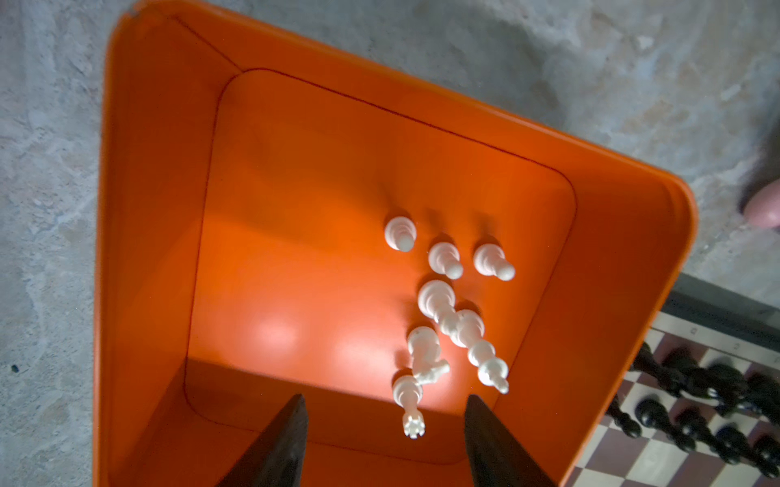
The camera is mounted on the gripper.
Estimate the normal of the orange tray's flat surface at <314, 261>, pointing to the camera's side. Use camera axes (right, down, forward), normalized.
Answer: [0.06, 0.22, -0.97]
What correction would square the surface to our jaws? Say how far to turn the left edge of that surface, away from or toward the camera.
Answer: Turn it 2° away from the camera
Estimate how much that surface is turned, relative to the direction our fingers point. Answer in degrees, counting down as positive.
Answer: -13
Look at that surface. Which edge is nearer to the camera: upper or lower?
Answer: The upper edge
